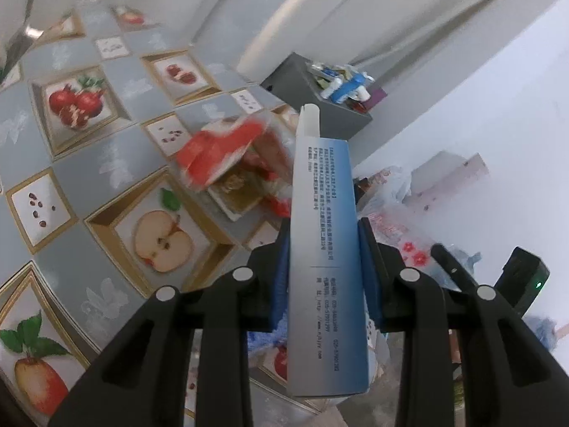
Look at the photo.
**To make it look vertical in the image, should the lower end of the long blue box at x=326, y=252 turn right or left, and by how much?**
turn it 1° left

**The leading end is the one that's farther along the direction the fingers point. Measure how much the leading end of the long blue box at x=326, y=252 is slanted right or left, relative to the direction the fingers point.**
0°

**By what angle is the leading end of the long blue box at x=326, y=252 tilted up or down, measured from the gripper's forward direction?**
31° up

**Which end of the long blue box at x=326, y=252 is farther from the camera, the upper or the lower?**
upper

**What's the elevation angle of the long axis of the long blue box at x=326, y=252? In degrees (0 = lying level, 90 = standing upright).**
4°

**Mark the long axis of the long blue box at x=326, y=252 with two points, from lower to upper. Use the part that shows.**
x=328, y=397 and x=322, y=104

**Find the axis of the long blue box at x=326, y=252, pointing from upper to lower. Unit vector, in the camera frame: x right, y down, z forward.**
(-0.08, 0.84, -0.54)

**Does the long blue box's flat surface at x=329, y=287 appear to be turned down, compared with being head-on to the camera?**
no

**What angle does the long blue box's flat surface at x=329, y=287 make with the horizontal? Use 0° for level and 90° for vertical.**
37°

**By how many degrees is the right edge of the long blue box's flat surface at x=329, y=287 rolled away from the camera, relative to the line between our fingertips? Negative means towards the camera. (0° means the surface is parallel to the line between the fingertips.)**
5

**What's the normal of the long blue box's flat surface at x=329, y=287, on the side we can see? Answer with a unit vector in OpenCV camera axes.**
(-0.02, -0.55, -0.83)

